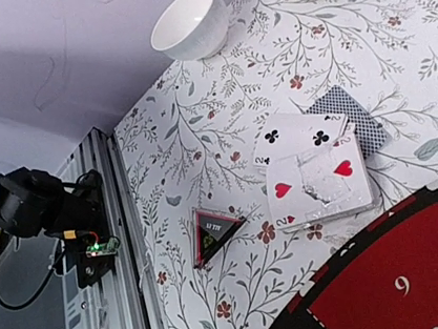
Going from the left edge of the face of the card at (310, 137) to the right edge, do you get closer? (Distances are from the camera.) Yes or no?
Yes
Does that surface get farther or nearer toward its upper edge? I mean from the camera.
Farther
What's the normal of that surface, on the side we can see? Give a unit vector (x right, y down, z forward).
[-0.52, -0.60, -0.61]
